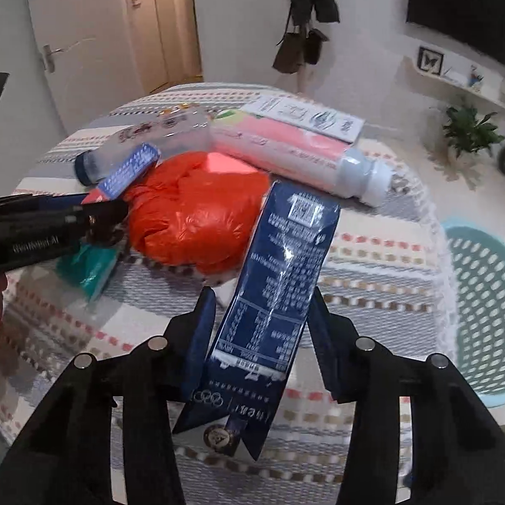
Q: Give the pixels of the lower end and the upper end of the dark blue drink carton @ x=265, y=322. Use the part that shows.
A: x=217, y=452 and x=306, y=188
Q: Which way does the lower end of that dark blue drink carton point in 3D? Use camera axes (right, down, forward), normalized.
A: x=-0.33, y=0.87, z=-0.38
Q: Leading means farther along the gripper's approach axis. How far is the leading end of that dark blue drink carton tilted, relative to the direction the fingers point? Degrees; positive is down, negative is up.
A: -46
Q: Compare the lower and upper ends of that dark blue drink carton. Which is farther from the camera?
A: The upper end.
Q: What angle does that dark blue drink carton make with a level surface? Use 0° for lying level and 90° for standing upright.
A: 8 deg.
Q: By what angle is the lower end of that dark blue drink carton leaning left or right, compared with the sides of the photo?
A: 19 deg left.
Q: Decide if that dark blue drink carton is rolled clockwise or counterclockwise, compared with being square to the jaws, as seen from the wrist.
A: Clockwise.
